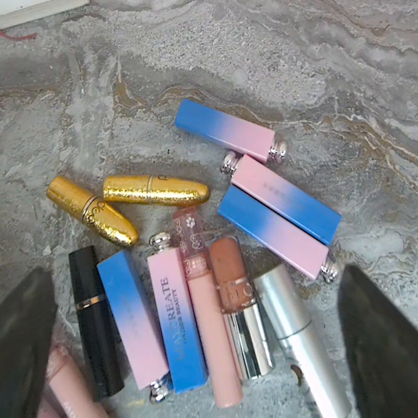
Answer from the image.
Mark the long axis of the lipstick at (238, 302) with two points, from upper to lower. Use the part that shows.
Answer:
(221, 238) and (258, 376)
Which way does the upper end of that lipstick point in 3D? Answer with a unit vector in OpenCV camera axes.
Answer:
(-0.29, -0.96, 0.04)
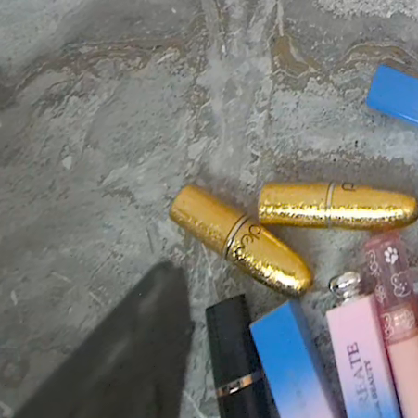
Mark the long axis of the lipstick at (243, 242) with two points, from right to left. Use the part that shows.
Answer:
(309, 287) and (177, 196)
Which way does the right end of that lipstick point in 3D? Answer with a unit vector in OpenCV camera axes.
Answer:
(0.78, 0.52, -0.35)
